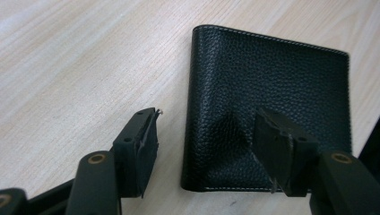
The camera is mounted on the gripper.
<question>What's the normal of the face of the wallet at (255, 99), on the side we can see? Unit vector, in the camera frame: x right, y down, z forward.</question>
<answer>[0.19, -0.13, -0.97]</answer>
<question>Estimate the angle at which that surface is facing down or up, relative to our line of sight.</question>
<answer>Up by 11 degrees</answer>
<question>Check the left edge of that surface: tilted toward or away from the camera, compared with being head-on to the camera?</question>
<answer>Toward</answer>
